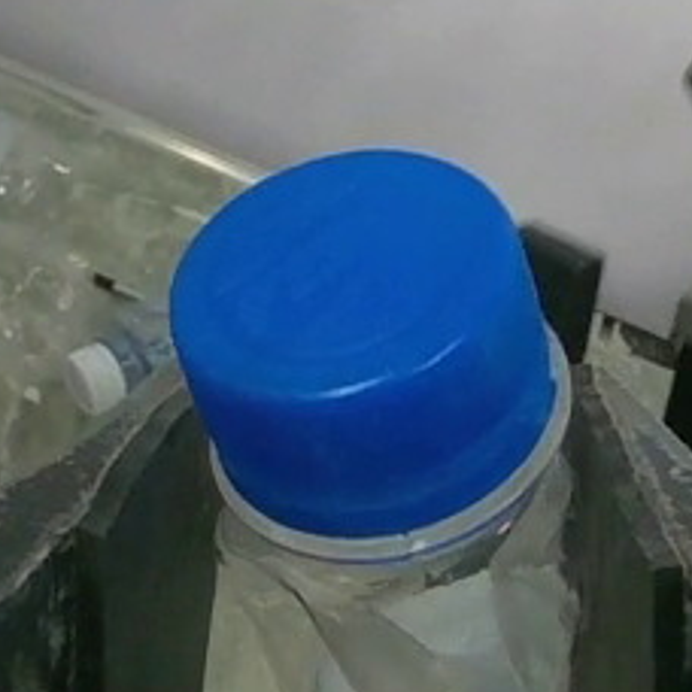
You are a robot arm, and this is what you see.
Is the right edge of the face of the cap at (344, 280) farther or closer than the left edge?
Closer

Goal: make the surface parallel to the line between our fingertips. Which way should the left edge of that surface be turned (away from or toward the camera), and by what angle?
Turn it 11° toward the camera

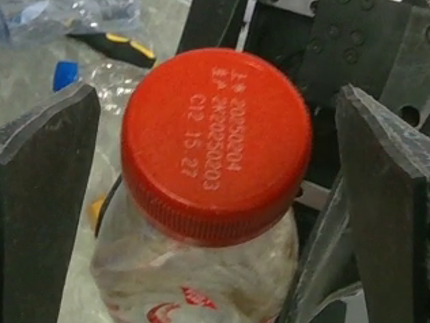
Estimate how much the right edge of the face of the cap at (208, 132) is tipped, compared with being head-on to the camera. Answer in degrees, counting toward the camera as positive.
-2

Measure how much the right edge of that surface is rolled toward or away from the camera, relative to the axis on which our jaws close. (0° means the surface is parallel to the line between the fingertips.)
4° away from the camera

